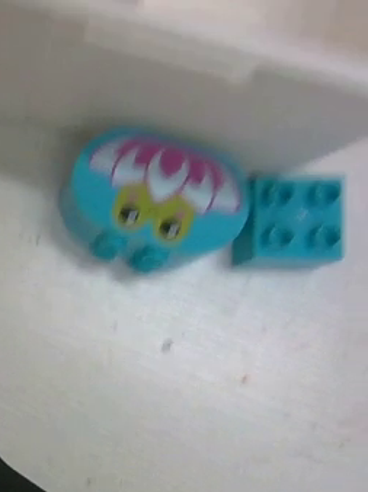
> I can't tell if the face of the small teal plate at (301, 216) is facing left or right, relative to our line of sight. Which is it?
Right.
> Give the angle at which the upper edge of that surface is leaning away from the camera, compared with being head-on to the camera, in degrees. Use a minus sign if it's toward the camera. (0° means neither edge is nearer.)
13
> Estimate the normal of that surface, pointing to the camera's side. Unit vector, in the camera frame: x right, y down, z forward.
x=0.28, y=-0.18, z=-0.94
